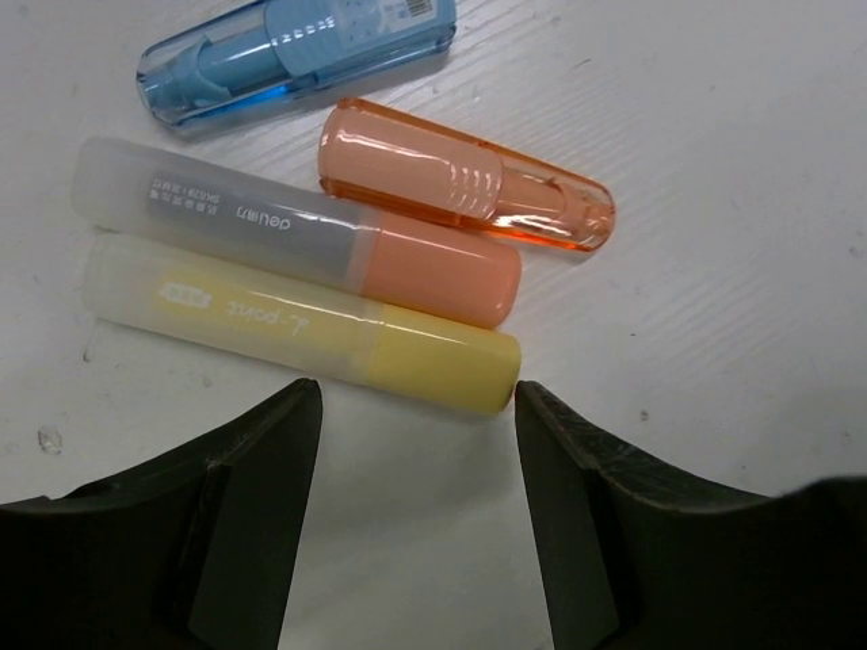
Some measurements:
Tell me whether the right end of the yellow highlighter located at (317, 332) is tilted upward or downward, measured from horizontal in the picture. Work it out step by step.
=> Ends: right (516, 382); left (84, 272)
Result: Down
